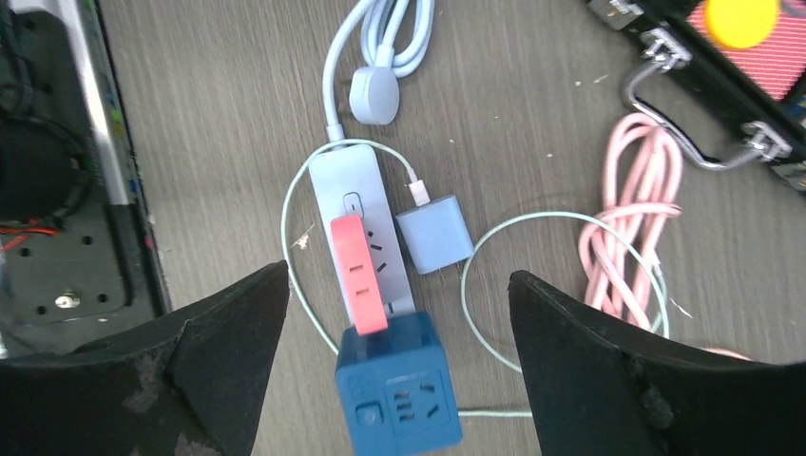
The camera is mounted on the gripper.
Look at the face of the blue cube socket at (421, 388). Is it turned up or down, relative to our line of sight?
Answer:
Down
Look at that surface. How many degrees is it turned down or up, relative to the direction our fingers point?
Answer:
45° up
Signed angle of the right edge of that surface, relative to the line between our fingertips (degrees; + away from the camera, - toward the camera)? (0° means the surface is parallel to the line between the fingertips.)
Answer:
5
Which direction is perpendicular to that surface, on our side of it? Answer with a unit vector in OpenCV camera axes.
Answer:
[0.08, 0.10, -0.99]
